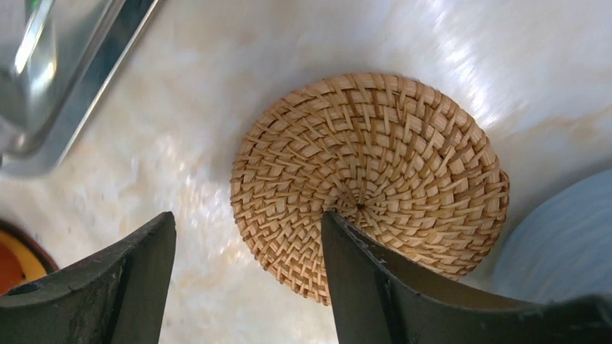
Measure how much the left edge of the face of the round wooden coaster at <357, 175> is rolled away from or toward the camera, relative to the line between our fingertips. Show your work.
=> Normal (right, down, forward): (-0.15, 0.36, -0.92)
Line between the fingertips: (0.99, 0.00, 0.14)
Result: 16 degrees away from the camera
